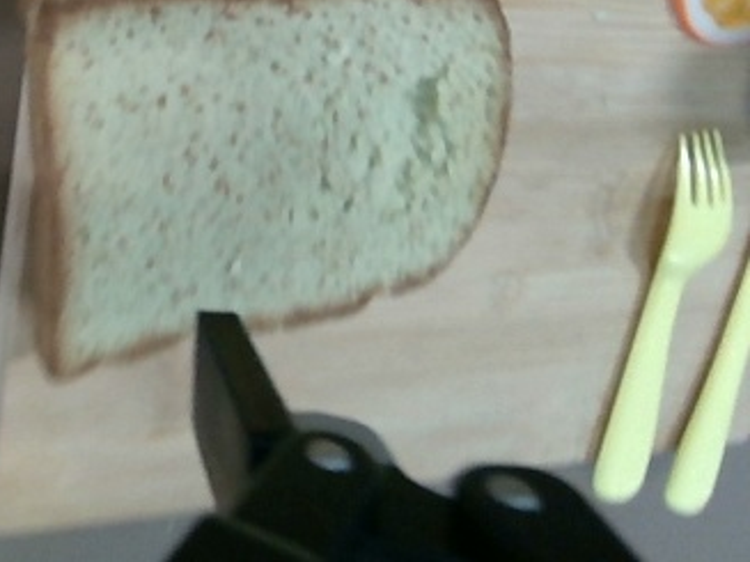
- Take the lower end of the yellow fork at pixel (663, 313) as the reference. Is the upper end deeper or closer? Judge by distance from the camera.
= Closer
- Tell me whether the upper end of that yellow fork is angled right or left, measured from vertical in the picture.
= Right
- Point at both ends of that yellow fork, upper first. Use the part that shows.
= (719, 132) and (607, 500)
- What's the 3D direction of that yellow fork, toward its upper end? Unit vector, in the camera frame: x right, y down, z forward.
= [0.17, -0.81, -0.57]
